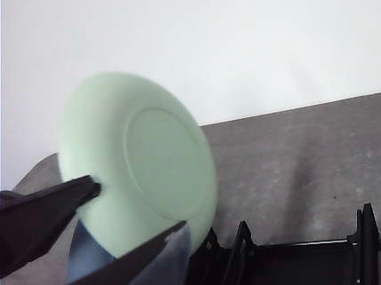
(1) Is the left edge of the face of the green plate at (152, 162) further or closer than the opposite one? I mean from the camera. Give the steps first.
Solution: Normal (right, down, forward): (0.76, -0.27, -0.59)
Result: closer
